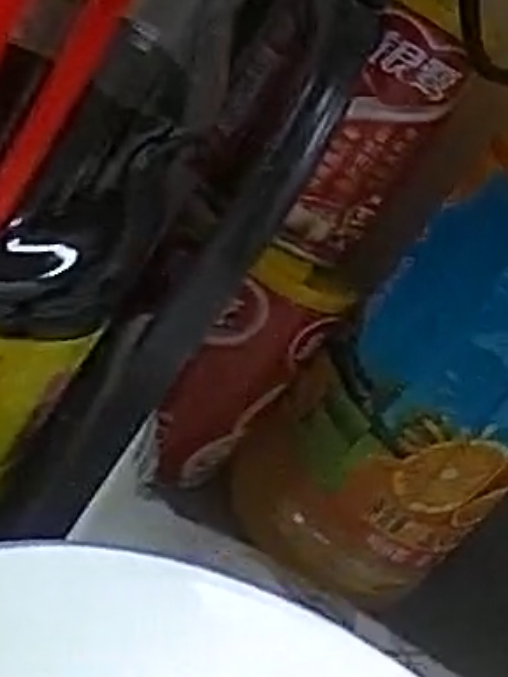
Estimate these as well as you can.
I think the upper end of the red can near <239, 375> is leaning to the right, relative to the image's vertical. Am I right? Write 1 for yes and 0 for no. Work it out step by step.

Ends: upper <317, 267>; lower <161, 483>
Result: 1

